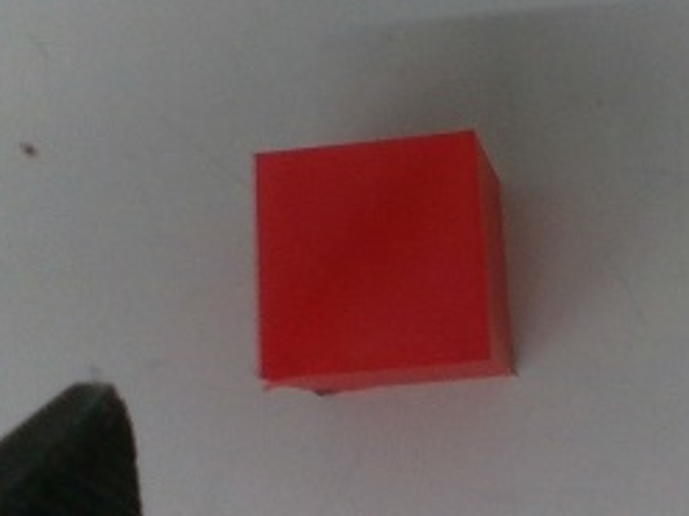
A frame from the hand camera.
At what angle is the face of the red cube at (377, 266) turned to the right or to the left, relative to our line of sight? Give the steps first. Normal (right, down, forward): x=-0.23, y=-0.18, z=-0.96
Result: 12 degrees to the left.
